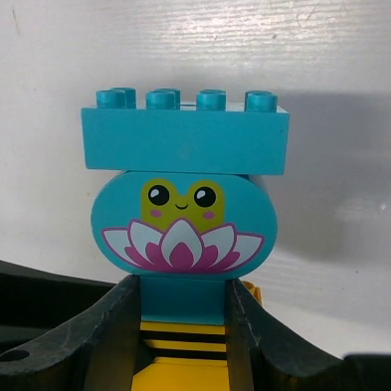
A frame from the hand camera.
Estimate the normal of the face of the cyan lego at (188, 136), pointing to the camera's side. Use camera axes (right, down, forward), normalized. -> x=-0.06, y=0.24, z=-0.97
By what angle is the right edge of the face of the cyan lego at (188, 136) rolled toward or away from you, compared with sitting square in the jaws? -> toward by 2°
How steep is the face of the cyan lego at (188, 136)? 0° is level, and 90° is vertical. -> 24°
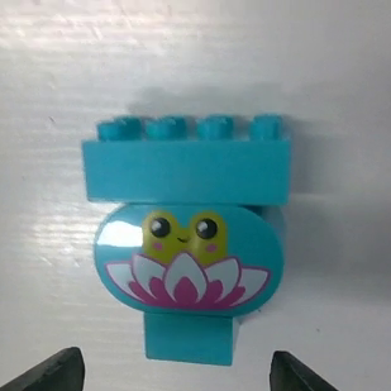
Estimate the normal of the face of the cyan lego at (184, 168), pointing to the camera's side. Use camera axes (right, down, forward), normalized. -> x=-0.17, y=0.19, z=-0.97
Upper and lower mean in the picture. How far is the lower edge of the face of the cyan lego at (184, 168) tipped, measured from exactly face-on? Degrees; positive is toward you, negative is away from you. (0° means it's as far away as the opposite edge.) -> -9
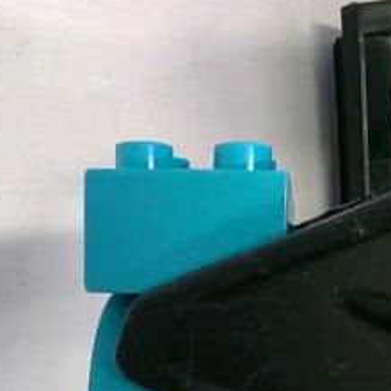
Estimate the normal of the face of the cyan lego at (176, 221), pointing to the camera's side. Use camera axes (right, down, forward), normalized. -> x=-0.14, y=-0.01, z=-0.99
